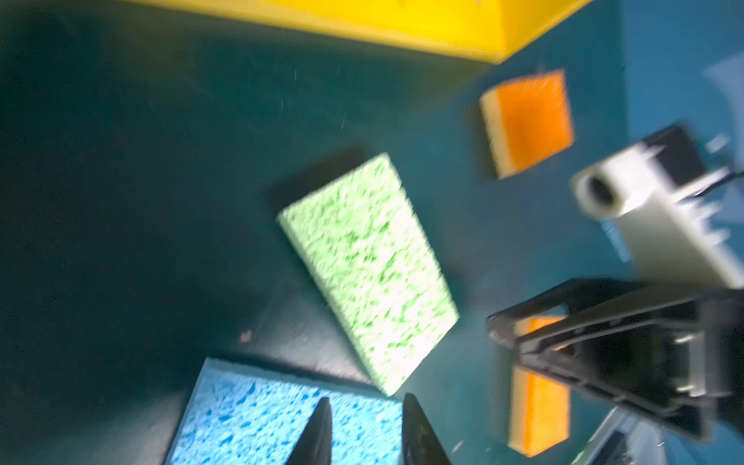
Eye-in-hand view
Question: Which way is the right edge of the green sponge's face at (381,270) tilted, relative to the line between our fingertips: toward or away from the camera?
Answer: Away

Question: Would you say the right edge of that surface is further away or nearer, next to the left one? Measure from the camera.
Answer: Further away

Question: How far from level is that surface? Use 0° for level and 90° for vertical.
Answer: 3°

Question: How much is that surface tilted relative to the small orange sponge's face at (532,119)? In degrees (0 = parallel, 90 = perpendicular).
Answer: 1°

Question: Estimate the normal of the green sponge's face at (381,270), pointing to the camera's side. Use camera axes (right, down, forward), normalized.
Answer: [0.49, -0.03, -0.87]

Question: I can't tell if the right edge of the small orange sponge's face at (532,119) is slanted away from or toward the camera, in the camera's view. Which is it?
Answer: Away

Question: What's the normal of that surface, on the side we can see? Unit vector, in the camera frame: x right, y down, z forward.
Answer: [0.48, -0.04, -0.87]

